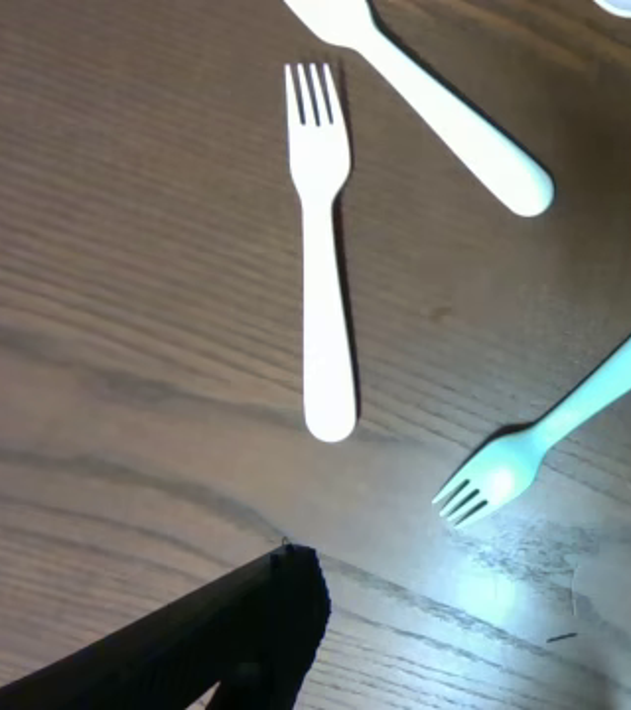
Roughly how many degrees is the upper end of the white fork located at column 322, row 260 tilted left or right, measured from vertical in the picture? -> 3° left
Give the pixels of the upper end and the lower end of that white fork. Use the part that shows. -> column 310, row 64 and column 333, row 441
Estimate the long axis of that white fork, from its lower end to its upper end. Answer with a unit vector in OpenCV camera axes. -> [-0.06, -1.00, -0.02]
